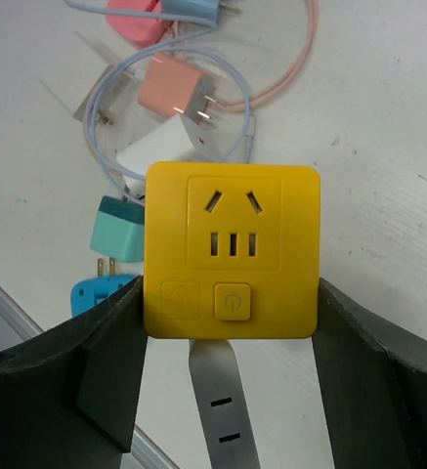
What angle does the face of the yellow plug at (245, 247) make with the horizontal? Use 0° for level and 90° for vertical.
25 deg
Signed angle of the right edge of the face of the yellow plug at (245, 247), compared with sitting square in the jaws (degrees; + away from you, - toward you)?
4
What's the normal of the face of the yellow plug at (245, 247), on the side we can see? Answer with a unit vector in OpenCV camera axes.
x=0.02, y=-0.02, z=-1.00
